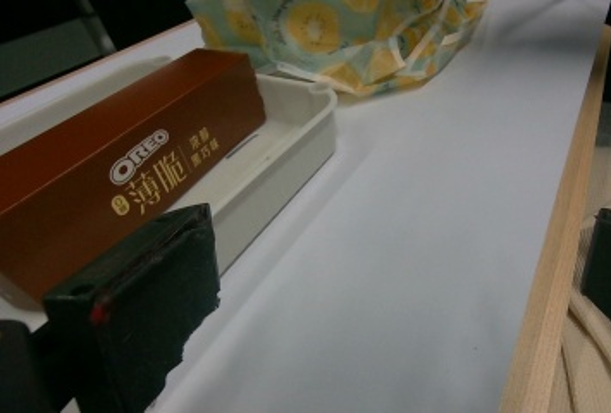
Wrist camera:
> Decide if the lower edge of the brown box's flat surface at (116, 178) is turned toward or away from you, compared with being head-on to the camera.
Away.
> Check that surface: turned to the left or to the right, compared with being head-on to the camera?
Right.
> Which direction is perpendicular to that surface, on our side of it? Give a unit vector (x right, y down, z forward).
(0.84, 0.22, -0.50)
